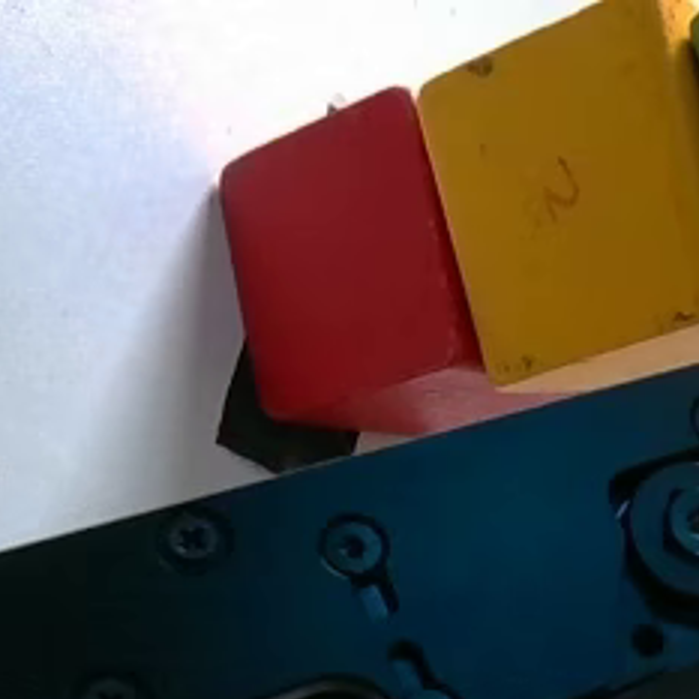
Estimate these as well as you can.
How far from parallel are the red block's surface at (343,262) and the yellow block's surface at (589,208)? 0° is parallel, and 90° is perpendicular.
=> 6°.
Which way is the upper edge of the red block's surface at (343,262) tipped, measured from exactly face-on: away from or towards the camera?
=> Away from the camera.
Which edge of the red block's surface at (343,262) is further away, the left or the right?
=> The left edge.
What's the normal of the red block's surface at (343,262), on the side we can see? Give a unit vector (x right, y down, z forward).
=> [-0.68, -0.08, -0.73]
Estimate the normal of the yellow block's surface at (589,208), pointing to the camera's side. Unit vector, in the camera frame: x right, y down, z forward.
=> [-0.70, 0.03, -0.71]
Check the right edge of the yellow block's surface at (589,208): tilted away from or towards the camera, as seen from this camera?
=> Towards the camera.
